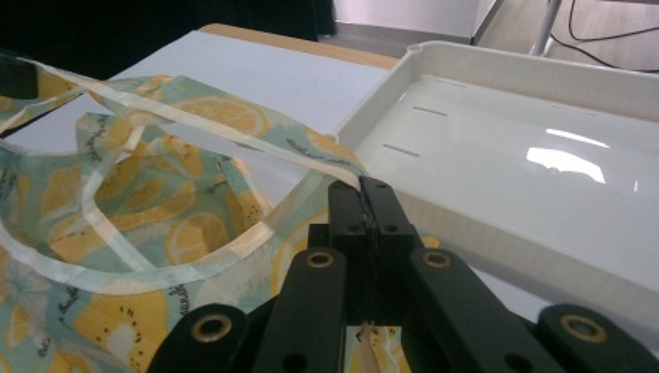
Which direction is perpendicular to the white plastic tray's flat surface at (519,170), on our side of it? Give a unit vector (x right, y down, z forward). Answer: (-0.12, -0.65, -0.75)
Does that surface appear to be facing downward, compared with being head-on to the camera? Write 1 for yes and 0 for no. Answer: 0
